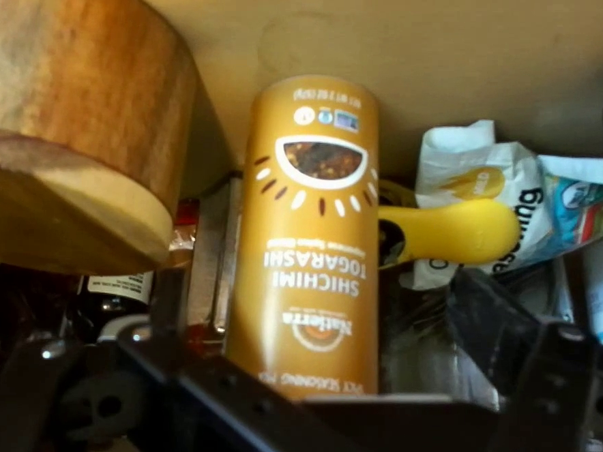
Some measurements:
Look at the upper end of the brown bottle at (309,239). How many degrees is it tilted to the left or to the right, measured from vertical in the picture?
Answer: Right by 4°
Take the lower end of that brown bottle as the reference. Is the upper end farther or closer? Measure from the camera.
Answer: Farther
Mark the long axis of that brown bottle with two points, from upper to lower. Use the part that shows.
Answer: (321,76) and (298,399)
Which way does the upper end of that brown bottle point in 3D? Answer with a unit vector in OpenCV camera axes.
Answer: [0.07, -0.93, 0.36]
